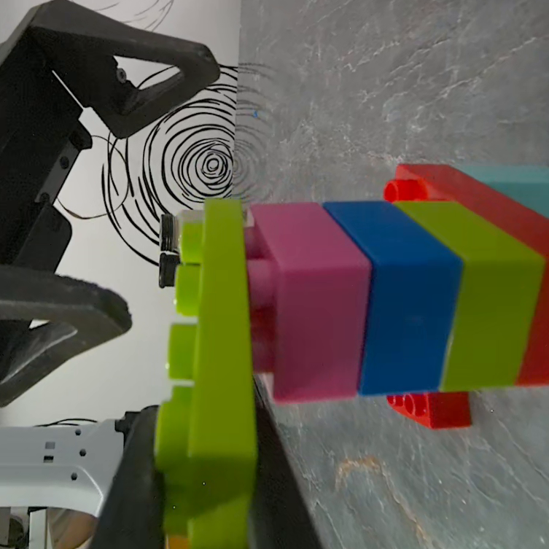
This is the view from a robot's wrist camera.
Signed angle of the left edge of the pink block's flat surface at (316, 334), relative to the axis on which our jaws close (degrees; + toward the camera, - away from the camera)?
6
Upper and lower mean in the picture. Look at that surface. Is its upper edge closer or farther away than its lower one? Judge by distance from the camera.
closer
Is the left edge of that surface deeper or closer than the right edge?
closer
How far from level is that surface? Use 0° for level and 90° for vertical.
88°
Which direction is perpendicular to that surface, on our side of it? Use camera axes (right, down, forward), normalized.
x=0.22, y=0.51, z=-0.83
